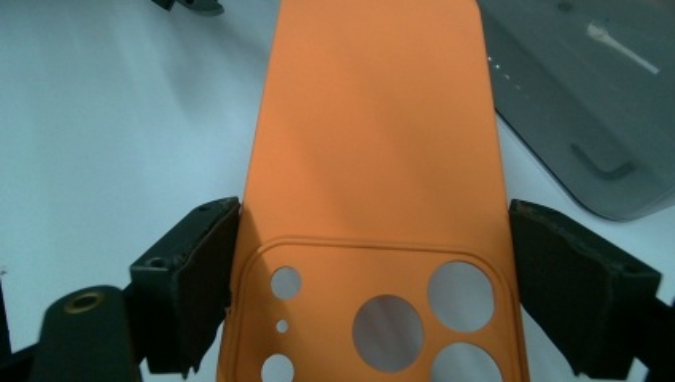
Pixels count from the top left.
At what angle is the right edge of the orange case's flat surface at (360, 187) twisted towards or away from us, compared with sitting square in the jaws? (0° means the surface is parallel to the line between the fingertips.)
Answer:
1 degree towards
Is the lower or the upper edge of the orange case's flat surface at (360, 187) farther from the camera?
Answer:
Upper
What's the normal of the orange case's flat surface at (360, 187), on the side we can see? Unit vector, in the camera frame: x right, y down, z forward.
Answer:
x=0.00, y=-0.37, z=-0.93
